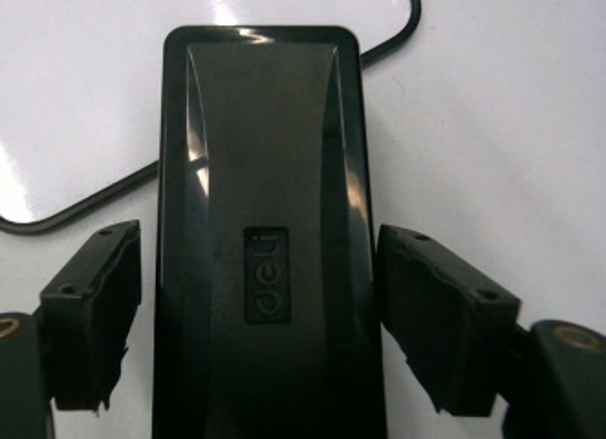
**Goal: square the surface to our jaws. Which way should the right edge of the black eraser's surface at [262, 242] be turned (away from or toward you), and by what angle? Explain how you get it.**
Normal (right, down, forward): x=0.19, y=-0.22, z=-0.96
Line between the fingertips: x=0.98, y=0.01, z=0.22
Result: Turn it away from me by 1°.

